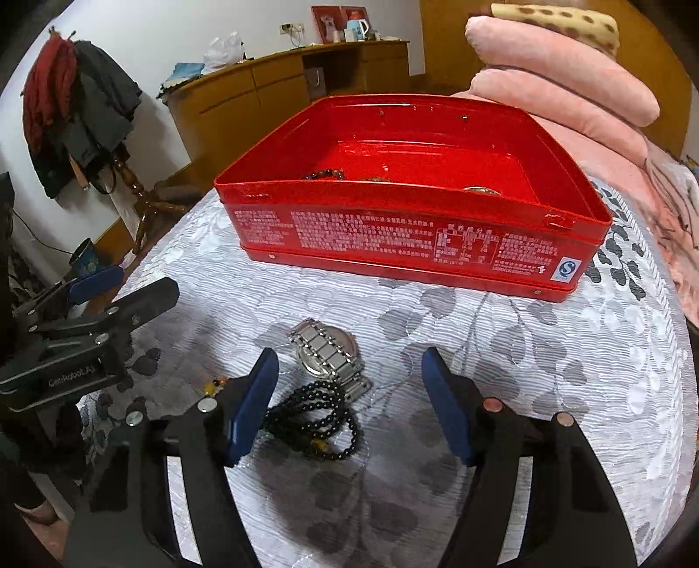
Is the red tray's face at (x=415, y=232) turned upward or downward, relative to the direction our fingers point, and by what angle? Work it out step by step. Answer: Normal (right, down, forward): x=-0.27, y=0.77, z=-0.58
Fingers: x=0.00, y=-0.25, z=0.97
Result: 39 degrees downward.
